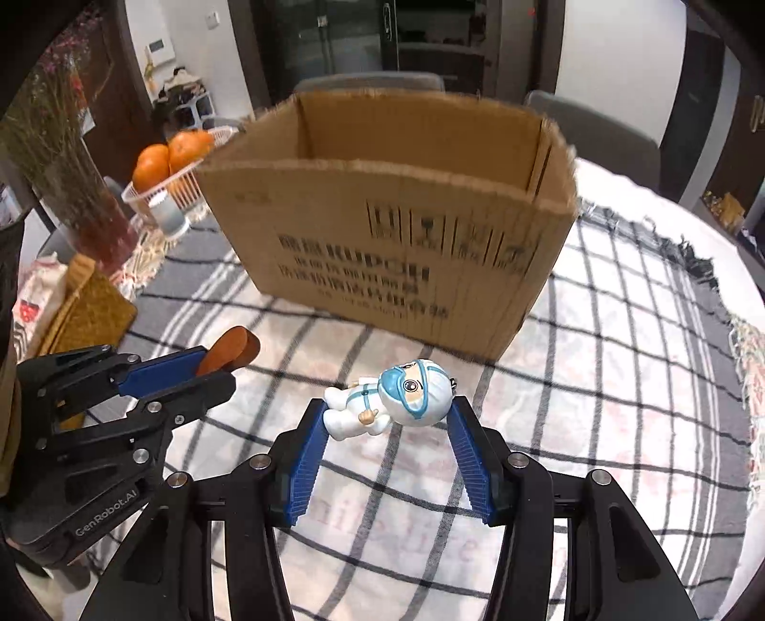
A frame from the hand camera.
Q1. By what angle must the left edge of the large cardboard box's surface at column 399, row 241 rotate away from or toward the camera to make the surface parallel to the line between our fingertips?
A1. turn it toward the camera by 21 degrees

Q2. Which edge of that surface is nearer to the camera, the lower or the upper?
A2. the upper edge

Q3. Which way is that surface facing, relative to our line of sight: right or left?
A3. left

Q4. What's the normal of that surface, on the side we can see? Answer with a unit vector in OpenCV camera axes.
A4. (-0.37, 0.79, -0.49)

